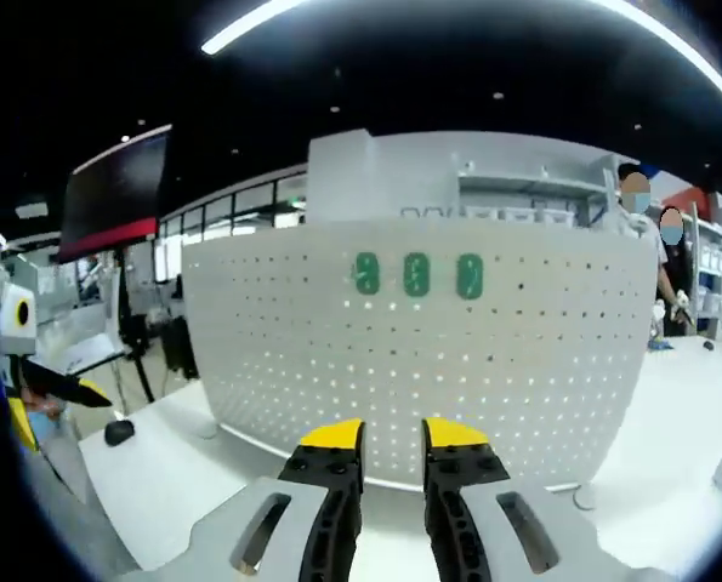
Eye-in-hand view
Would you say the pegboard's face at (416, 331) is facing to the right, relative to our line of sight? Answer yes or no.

no

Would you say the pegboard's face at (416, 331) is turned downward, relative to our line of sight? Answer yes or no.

yes

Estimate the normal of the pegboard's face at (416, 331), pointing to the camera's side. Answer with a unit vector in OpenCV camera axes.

[-0.35, 0.14, -0.92]

